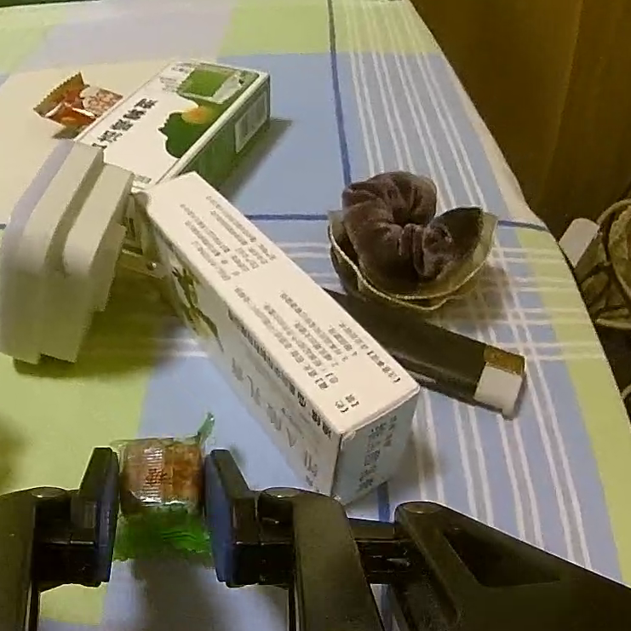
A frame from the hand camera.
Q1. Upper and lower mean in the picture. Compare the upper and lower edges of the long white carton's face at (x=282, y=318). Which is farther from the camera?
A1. Upper

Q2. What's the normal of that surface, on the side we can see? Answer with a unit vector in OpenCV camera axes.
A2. x=0.02, y=-0.71, z=-0.71

